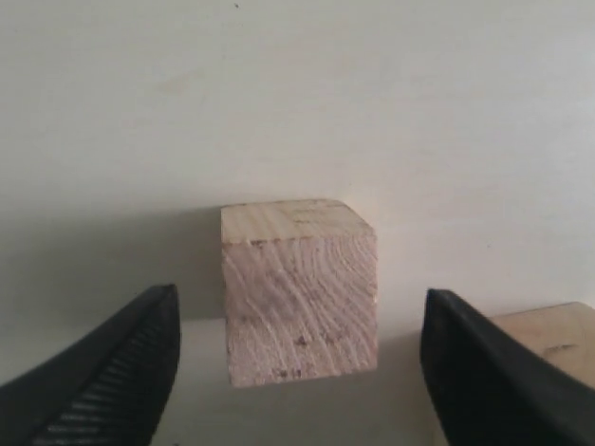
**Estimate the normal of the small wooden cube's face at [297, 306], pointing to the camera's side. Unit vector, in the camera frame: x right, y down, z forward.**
x=0.18, y=0.19, z=-0.96

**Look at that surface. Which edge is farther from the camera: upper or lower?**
the lower edge

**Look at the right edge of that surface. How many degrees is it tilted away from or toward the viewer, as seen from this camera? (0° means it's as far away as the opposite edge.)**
away from the viewer by 11 degrees

